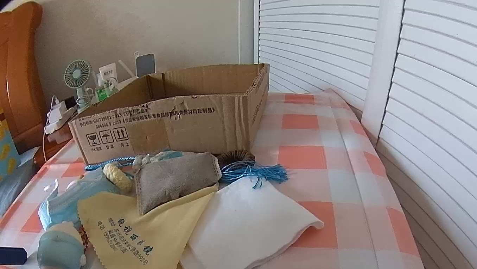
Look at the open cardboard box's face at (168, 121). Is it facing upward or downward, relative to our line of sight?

downward

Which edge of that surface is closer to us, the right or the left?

the right edge

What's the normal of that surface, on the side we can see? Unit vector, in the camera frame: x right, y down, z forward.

[-0.15, 0.43, -0.89]

